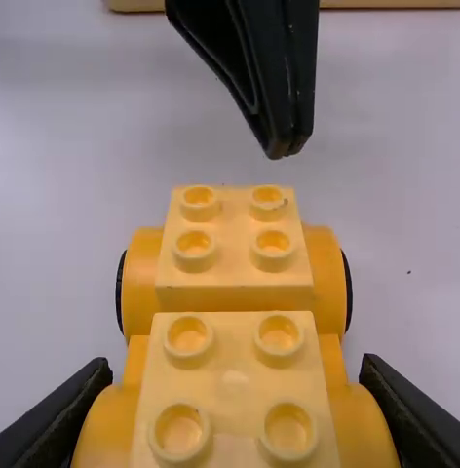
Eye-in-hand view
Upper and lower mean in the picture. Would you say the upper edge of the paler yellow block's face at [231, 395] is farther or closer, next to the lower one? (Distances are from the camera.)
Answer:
Farther.
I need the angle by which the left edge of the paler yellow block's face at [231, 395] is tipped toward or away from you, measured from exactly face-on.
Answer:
Away from me by 1°.
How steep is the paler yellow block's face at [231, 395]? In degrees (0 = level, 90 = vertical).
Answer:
1°.
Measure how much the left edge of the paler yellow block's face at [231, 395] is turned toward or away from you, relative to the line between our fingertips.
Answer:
Toward me by 1°.
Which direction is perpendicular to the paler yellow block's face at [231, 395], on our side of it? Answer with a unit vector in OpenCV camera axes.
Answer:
[-0.01, -0.69, -0.72]
